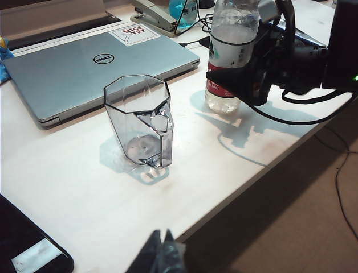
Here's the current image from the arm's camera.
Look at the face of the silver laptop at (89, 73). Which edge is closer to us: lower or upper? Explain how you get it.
Normal (right, down, forward): [0.00, -0.70, -0.71]
Result: The lower edge.
